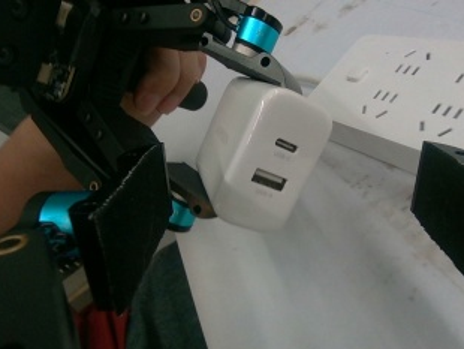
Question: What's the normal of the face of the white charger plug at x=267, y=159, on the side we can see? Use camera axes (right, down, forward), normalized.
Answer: [-0.09, 0.32, -0.94]

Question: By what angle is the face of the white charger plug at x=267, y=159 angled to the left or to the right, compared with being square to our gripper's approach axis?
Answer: 0°

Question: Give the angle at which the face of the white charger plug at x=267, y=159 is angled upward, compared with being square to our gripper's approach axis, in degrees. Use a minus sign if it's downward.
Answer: -1

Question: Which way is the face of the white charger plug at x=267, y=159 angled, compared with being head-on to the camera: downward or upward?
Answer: downward

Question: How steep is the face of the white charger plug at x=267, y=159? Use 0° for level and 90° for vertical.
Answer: 63°

